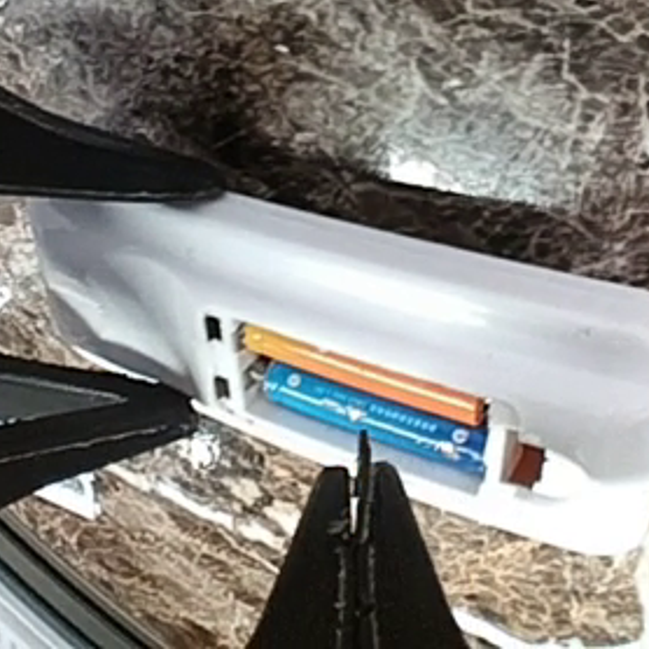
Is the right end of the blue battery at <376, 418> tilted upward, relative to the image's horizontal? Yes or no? No.
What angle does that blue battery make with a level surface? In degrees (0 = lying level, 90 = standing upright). 1 deg.
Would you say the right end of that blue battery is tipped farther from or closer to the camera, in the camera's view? Closer.
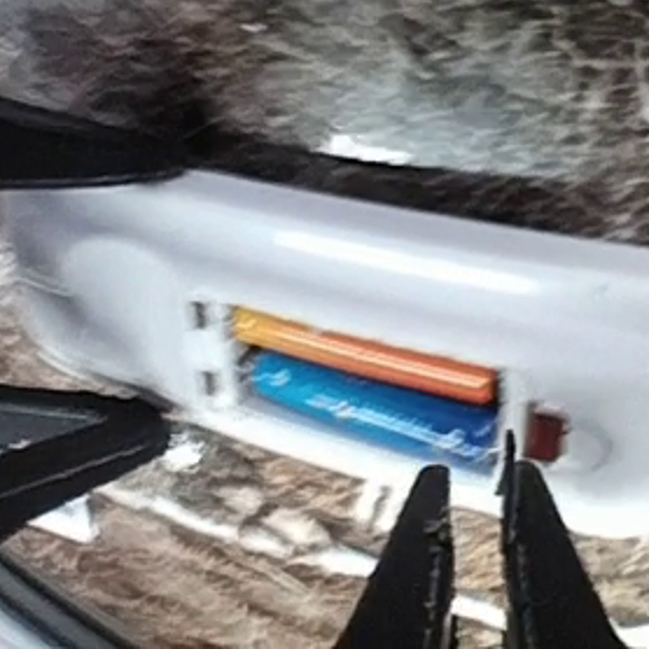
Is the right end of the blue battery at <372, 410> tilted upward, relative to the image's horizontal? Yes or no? No.
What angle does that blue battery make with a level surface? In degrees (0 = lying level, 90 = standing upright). 2 deg.
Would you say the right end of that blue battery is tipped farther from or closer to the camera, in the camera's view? Closer.
